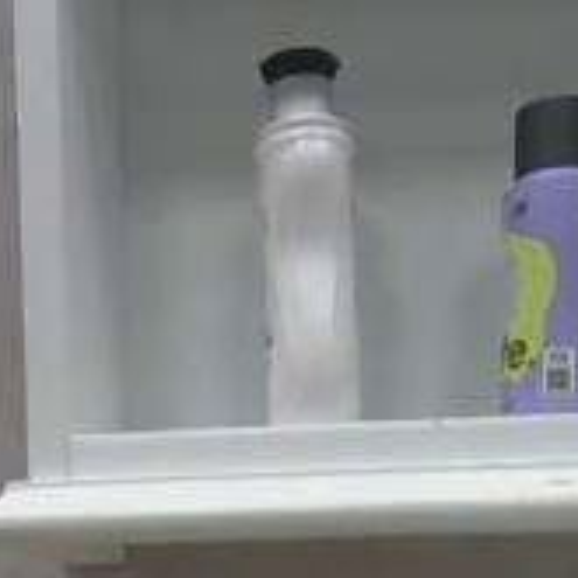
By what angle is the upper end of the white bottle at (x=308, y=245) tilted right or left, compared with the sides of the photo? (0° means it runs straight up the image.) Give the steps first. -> Ends: upper (x=302, y=49); lower (x=314, y=423)
Result: left by 2°
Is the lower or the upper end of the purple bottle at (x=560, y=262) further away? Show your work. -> Ends: upper (x=555, y=98); lower (x=564, y=414)
Axis, lower to upper (right, down, forward): [-0.04, -0.95, 0.31]
Result: the upper end
